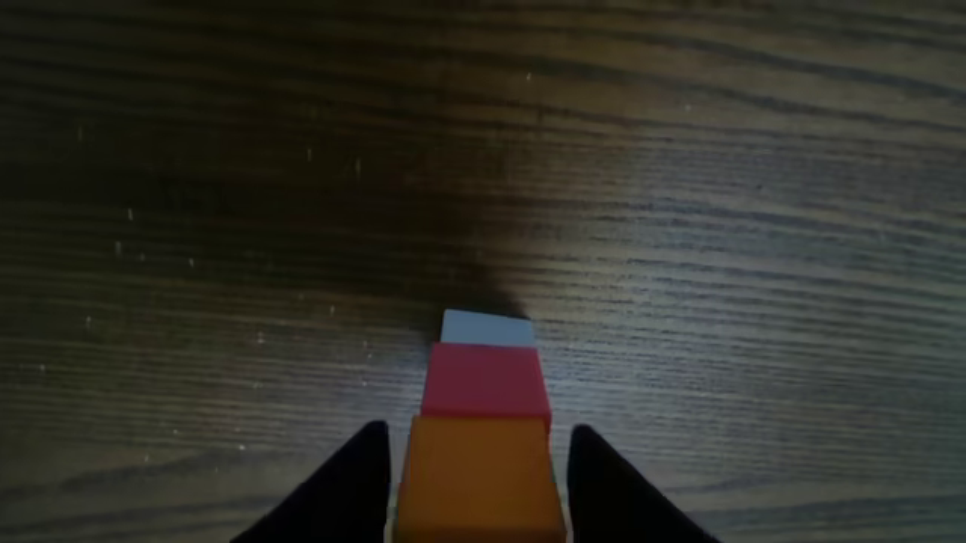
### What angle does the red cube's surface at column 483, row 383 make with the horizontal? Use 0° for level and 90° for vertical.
89 degrees

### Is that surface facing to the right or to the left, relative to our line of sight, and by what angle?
6 degrees right

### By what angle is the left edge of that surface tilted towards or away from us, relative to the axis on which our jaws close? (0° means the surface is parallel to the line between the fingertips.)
3 degrees towards

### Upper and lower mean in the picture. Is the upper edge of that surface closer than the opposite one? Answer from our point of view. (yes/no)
no

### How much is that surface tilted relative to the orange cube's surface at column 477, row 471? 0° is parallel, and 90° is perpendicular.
2 degrees

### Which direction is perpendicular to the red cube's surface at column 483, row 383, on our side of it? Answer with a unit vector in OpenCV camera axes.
x=0.05, y=-0.94, z=-0.33

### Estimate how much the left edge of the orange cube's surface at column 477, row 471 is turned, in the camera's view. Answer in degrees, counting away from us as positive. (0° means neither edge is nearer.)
-4

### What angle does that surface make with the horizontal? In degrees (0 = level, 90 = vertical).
87 degrees

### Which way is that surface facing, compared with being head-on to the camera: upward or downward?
up

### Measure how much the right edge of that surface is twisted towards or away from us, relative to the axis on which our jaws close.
3 degrees away

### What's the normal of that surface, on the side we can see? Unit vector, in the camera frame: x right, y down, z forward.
x=0.05, y=-0.93, z=-0.37

